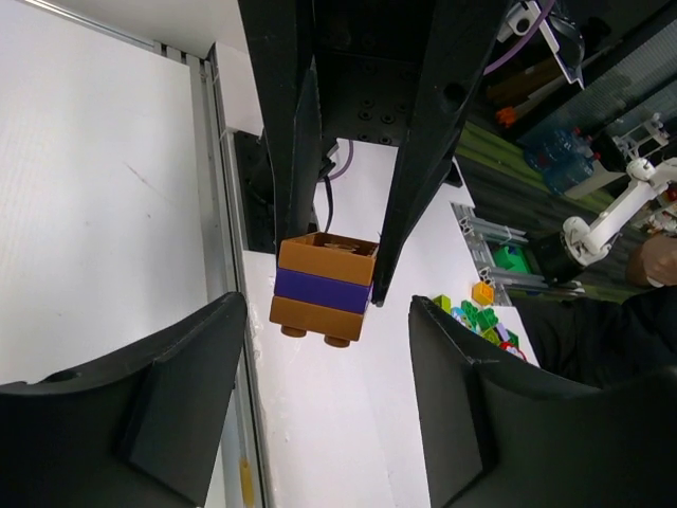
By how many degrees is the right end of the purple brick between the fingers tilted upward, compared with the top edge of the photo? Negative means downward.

-13

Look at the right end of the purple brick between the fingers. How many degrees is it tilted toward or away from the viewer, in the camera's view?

8° toward

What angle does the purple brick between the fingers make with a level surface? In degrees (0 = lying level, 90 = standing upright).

32°

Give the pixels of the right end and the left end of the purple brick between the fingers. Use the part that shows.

<367, 301> and <275, 280>

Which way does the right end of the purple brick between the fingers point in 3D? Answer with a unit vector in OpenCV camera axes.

[0.97, 0.20, -0.11]

